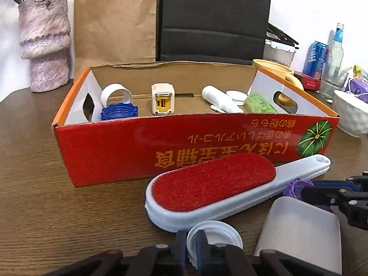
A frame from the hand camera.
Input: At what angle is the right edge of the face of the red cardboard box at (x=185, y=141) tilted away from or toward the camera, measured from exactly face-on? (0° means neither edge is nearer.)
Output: 17° away from the camera
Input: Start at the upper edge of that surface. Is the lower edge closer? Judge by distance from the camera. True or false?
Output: false
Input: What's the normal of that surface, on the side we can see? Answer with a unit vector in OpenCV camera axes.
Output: (0.24, 0.55, -0.80)
